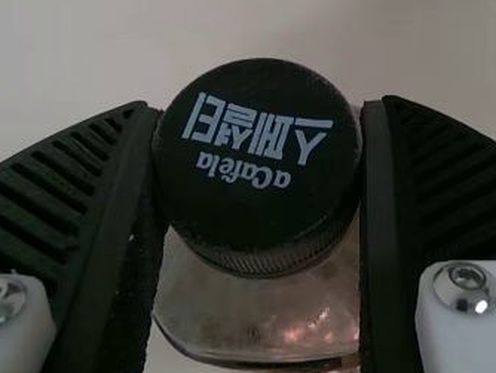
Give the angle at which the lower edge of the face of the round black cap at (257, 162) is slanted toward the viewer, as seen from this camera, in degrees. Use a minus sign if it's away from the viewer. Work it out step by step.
Normal (right, down, forward): x=-0.14, y=-0.39, z=-0.91
Result: 25
